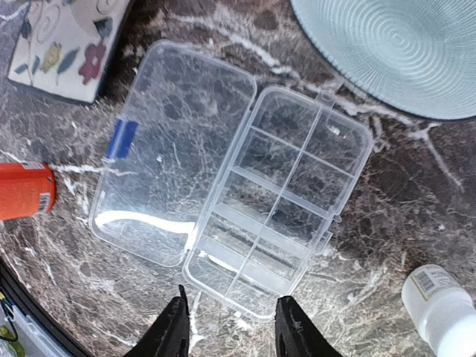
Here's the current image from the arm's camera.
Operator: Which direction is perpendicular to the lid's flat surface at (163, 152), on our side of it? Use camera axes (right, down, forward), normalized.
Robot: [-0.28, 0.07, -0.96]
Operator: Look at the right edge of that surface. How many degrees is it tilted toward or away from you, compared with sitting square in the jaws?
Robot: toward me by 18°
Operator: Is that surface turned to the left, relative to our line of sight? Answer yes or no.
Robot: yes
